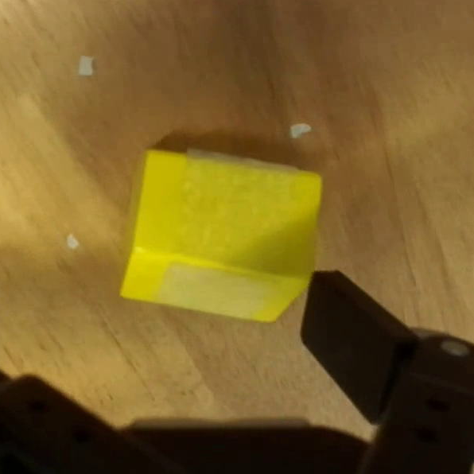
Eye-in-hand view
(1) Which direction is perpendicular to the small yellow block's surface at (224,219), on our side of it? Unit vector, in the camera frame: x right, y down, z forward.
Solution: (0.23, -0.21, -0.95)
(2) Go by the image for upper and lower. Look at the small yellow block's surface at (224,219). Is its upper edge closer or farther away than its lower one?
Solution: Farther away.
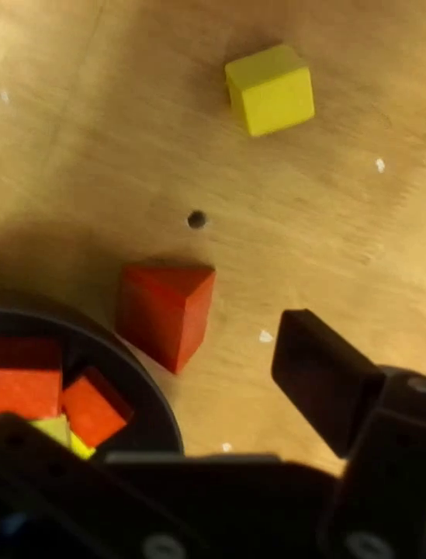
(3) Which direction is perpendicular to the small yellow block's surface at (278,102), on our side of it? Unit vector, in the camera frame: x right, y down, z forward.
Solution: (0.25, 0.41, -0.88)
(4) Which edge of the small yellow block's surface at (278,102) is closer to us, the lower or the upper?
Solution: The upper edge.
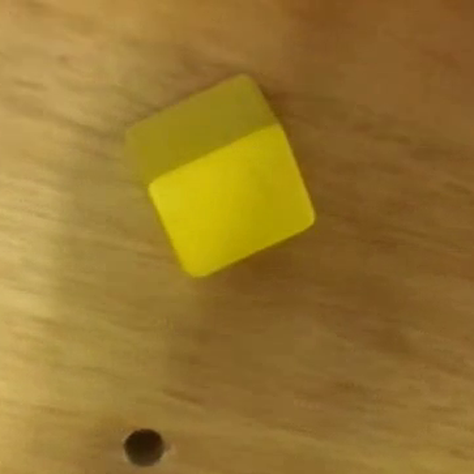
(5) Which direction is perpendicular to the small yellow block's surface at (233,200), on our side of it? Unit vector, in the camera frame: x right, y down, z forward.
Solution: (0.12, 0.21, -0.97)
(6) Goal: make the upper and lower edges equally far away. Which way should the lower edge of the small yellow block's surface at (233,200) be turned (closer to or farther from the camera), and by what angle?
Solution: Turn it closer to the camera by 10°.
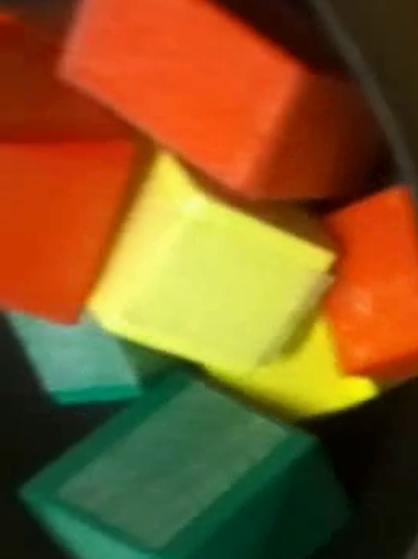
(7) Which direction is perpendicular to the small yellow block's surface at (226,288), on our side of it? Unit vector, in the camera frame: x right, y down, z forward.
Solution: (0.06, 0.55, -0.84)
